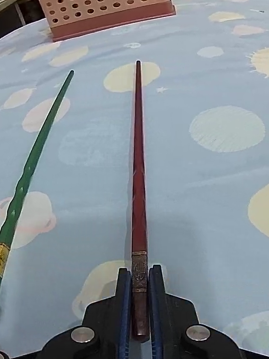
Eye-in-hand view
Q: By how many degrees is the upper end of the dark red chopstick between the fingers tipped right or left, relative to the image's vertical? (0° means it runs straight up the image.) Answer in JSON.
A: {"direction": "left", "degrees": 1}
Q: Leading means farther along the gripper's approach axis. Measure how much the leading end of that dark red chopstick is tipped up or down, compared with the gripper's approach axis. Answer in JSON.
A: {"direction": "up", "degrees": 36}
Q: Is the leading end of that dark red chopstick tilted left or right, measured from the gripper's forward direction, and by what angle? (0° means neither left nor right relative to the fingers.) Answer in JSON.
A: {"direction": "left", "degrees": 1}
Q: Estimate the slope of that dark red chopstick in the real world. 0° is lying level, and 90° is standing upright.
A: 2°
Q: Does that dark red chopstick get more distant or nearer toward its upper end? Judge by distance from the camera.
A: More distant
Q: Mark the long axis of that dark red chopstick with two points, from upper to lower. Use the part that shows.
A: <137, 60> and <140, 341>
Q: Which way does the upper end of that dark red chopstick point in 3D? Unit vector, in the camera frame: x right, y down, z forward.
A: [0.00, -0.72, 0.70]
